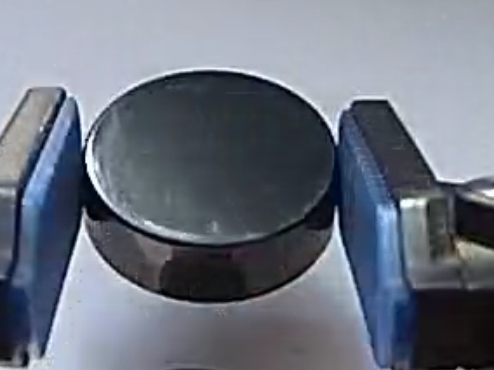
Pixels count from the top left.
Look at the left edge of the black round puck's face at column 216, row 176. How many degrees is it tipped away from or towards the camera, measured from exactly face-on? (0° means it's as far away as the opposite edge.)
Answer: 2 degrees towards the camera
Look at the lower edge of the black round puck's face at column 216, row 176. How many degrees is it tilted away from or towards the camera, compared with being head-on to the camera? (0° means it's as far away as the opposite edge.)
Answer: 42 degrees towards the camera
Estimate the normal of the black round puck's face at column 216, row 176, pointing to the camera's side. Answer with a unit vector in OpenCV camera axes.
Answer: x=0.04, y=-0.66, z=-0.75
